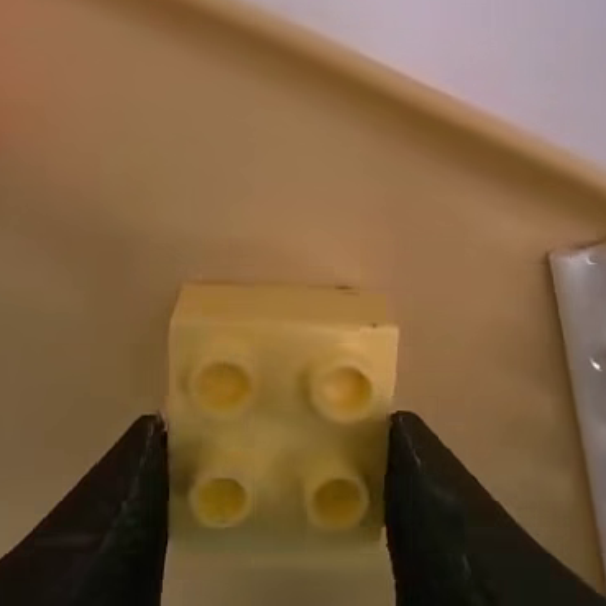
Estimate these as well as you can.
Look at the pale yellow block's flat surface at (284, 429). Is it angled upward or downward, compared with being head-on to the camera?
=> downward
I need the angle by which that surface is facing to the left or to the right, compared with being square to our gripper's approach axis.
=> to the right by 1 deg
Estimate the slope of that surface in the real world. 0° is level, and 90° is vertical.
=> 5 deg
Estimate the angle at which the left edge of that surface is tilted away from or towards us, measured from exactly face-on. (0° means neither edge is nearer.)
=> towards us by 2 deg
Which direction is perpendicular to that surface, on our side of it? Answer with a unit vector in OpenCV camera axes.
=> x=0.06, y=0.23, z=-0.97
